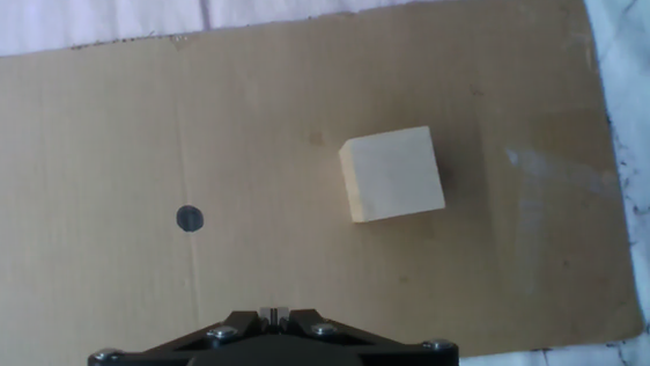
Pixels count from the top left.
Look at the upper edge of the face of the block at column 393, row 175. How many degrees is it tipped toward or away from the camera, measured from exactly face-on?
3° away.
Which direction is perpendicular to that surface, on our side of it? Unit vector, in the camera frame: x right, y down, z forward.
[0.05, -0.04, -1.00]
